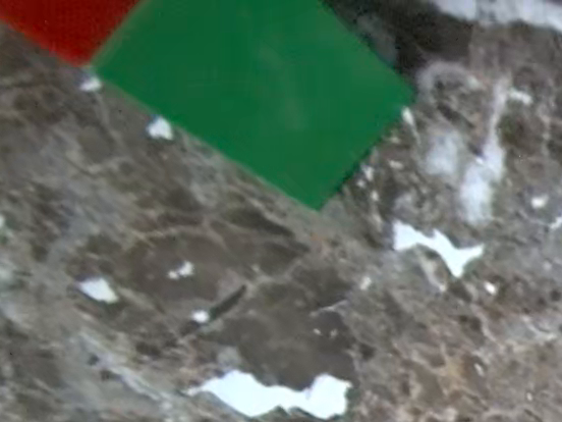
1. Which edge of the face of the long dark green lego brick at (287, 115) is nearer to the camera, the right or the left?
Left.
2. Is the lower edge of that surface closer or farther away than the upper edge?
Farther away.
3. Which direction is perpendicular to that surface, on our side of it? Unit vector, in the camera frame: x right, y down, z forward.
(0.43, 0.56, -0.71)
